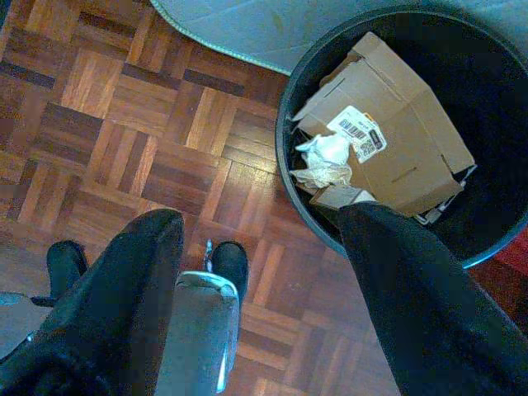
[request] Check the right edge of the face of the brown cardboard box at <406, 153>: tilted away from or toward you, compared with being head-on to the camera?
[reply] toward
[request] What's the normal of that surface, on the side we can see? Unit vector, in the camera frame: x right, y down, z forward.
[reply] [-0.78, -0.06, -0.62]
